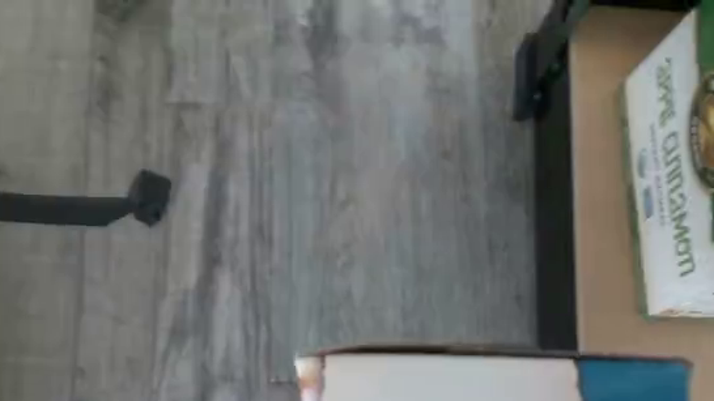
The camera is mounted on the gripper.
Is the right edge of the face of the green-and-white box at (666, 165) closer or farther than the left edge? closer
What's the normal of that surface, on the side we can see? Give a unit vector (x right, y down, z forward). x=-0.99, y=0.01, z=-0.11
